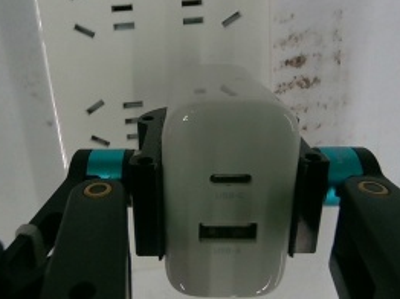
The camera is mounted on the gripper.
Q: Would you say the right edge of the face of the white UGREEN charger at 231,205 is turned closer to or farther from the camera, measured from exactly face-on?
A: Farther.
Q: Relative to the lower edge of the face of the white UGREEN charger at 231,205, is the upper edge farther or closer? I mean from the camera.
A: Closer.
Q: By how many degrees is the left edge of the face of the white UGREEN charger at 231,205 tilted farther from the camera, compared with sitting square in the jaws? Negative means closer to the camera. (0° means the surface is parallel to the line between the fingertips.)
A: -1
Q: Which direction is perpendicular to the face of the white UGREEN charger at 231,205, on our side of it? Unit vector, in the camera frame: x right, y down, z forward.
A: x=0.08, y=0.37, z=-0.93
